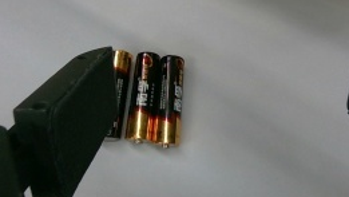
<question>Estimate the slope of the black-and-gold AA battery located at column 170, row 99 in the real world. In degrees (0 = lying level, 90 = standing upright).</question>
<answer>3°</answer>
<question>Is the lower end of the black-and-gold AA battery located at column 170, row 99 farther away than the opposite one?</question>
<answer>No</answer>
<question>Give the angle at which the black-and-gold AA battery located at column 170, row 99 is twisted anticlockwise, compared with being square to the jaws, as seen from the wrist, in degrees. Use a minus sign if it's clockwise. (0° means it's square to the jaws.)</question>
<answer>-5</answer>
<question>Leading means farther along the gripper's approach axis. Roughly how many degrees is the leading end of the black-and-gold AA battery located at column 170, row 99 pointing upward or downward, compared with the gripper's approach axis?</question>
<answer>48° upward</answer>
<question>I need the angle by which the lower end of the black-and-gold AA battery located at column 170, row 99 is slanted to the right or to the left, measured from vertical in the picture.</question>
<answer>7° to the left</answer>
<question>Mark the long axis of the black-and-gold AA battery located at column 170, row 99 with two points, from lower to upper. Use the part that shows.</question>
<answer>column 164, row 146 and column 176, row 55</answer>
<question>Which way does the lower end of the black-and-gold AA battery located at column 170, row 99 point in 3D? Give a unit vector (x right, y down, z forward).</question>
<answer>(-0.11, 0.97, -0.23)</answer>
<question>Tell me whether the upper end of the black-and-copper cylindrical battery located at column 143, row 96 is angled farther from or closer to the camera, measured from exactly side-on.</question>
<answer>Farther from the camera</answer>
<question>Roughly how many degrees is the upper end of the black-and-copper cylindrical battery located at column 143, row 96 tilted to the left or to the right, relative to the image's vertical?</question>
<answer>8° to the right</answer>
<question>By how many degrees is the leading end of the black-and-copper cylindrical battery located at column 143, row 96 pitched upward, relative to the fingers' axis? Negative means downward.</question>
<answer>47</answer>
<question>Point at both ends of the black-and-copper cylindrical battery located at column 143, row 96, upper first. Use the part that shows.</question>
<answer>column 149, row 52 and column 137, row 142</answer>
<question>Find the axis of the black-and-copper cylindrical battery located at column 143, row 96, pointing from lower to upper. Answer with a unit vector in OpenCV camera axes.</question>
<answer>(0.08, -0.96, 0.26)</answer>
